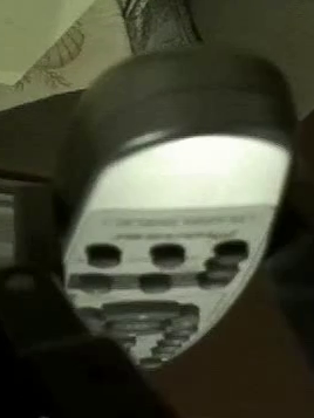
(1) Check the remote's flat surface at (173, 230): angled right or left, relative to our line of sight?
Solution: right
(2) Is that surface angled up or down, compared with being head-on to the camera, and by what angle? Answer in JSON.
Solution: {"direction": "down", "degrees": 47}
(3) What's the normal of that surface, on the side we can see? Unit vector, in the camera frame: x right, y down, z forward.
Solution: (0.24, 0.69, -0.68)
